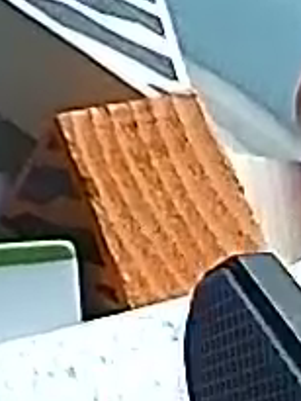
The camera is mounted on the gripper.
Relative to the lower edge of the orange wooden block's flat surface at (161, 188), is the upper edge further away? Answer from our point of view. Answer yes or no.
Yes

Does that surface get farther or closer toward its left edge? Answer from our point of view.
Closer

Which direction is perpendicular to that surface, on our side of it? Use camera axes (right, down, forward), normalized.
(0.36, -0.49, -0.79)

